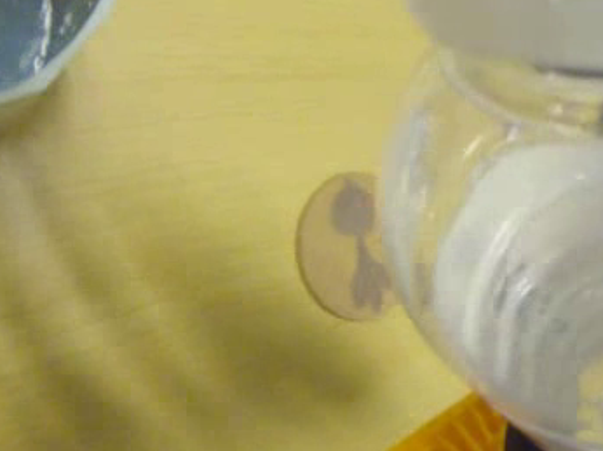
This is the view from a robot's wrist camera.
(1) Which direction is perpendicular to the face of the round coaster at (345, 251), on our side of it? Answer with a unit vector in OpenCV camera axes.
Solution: (0.52, -0.07, -0.85)
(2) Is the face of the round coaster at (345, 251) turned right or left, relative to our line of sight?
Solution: right
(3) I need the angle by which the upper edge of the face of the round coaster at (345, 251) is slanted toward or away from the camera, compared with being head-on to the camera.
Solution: 3 deg away
